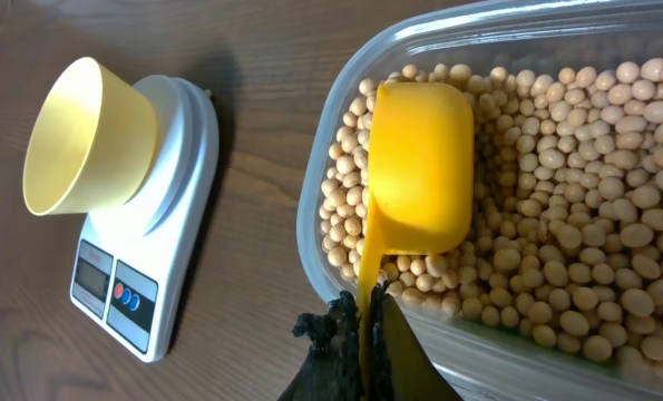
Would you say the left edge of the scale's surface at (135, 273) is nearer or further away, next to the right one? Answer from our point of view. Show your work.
Normal (right, down, forward): x=-0.57, y=-0.12, z=-0.81
Result: further away
